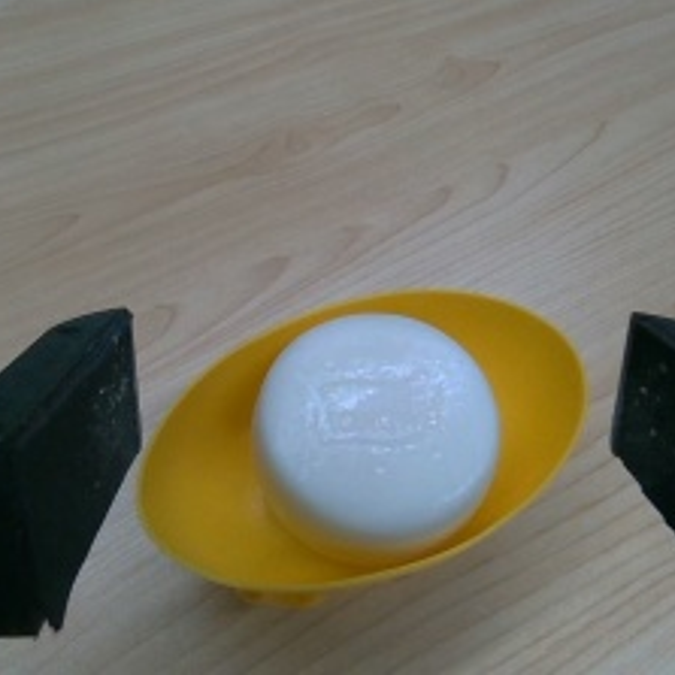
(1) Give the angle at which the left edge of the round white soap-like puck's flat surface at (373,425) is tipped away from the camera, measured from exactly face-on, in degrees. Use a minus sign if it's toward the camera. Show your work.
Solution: Normal (right, down, forward): [0.03, -0.51, -0.86]
Result: -5
